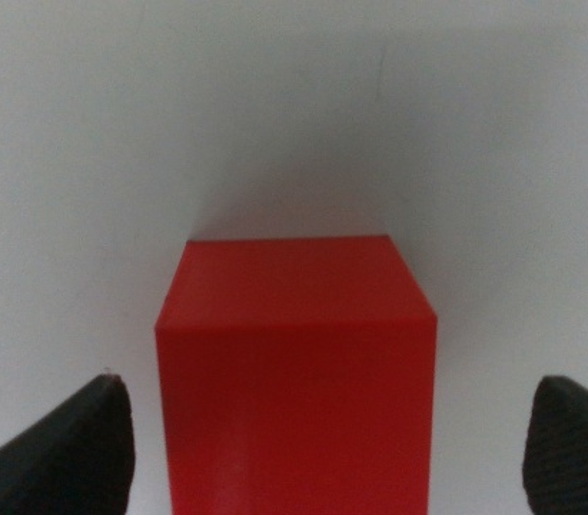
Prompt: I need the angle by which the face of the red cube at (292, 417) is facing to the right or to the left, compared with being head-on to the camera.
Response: 5° right

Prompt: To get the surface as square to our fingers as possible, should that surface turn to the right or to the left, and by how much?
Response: turn it 5° left

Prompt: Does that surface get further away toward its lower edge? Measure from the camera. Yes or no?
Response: yes

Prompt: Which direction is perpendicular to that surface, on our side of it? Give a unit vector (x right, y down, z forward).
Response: [0.07, 0.30, -0.95]

